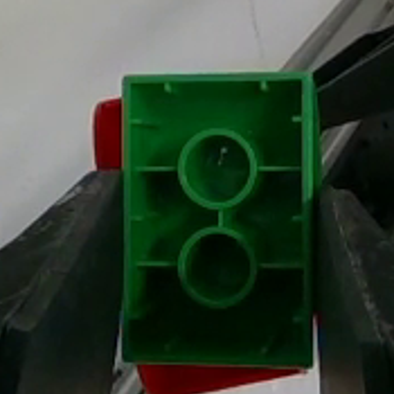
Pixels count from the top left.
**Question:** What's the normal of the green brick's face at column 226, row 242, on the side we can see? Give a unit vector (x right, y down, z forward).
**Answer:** (-0.10, -0.01, -0.99)

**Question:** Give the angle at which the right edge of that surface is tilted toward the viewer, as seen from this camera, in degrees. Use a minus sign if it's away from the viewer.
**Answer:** 4

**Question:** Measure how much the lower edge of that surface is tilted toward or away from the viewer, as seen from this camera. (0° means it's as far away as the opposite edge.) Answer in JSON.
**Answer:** {"direction": "away", "degrees": 3}

